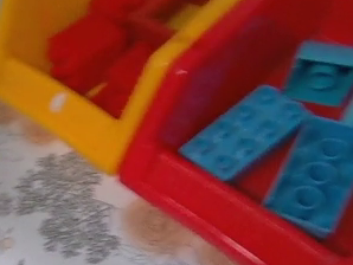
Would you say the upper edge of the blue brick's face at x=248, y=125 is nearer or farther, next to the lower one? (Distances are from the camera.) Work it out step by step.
Normal (right, down, forward): (0.10, -0.58, -0.81)
Result: farther
